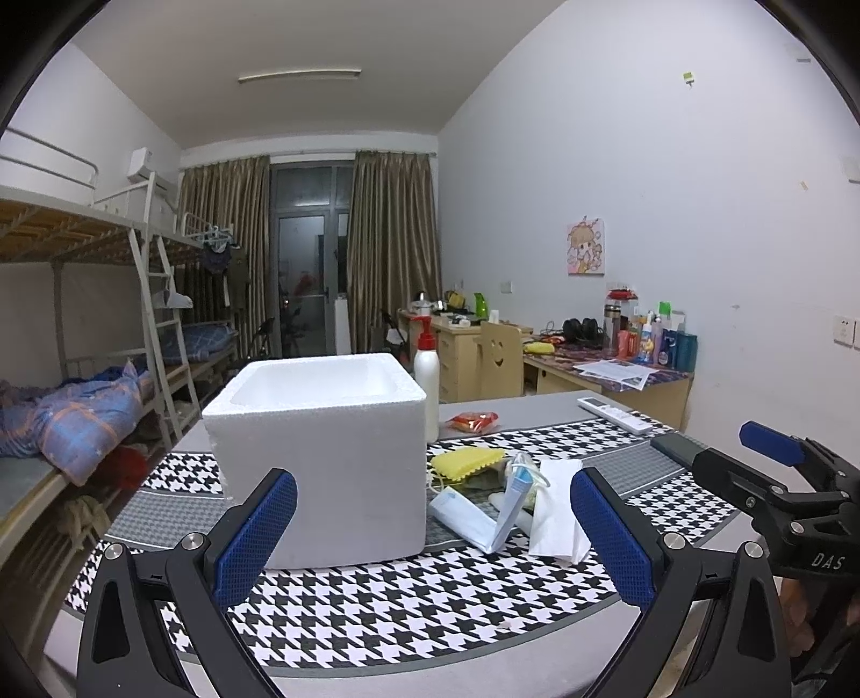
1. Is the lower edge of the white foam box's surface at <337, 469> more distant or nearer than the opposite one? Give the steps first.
Normal (right, down, forward): x=0.26, y=0.18, z=-0.95
Result: more distant
